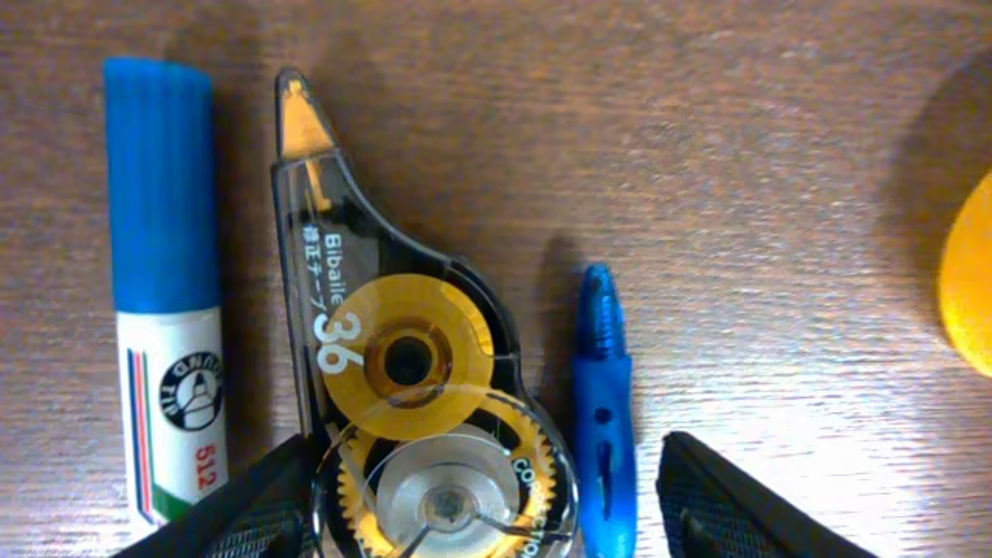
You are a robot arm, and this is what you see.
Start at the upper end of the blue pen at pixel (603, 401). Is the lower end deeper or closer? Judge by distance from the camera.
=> deeper
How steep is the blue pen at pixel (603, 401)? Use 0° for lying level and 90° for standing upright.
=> 0 degrees
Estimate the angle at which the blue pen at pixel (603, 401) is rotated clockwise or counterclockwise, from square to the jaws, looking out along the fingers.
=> counterclockwise by 5 degrees
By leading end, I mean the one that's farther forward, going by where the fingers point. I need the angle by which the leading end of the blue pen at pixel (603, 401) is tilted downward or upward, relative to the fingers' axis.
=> upward by 73 degrees
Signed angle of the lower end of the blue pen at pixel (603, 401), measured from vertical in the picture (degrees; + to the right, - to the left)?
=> 2
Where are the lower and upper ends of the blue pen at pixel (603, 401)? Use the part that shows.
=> (609, 556) and (597, 264)
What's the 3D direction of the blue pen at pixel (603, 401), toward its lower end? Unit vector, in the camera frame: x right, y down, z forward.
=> x=0.08, y=0.98, z=0.16
